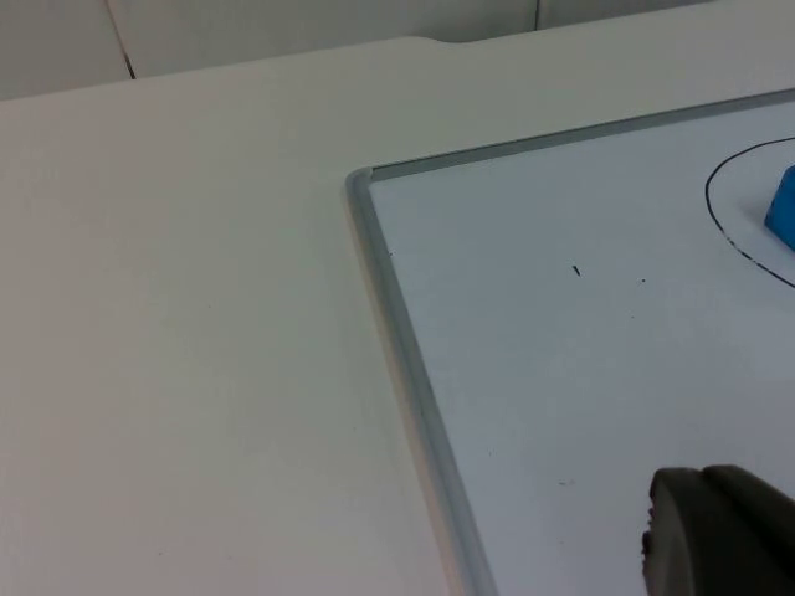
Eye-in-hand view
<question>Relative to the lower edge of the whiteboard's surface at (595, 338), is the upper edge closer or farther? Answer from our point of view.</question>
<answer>Farther</answer>
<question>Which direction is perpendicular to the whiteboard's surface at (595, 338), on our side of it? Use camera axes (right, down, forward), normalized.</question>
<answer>[-0.06, -0.66, -0.75]</answer>
